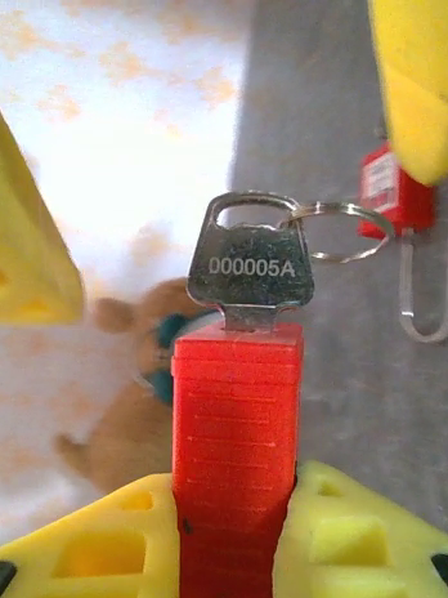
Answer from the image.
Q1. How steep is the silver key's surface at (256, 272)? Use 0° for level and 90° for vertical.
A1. 70°

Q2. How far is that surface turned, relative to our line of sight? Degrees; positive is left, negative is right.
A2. 1

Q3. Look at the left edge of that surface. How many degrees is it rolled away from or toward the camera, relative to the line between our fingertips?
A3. 2° away

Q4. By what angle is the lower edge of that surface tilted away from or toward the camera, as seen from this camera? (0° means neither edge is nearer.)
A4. 7° toward

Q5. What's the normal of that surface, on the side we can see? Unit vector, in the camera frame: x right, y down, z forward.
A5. (-0.07, -0.07, -0.99)

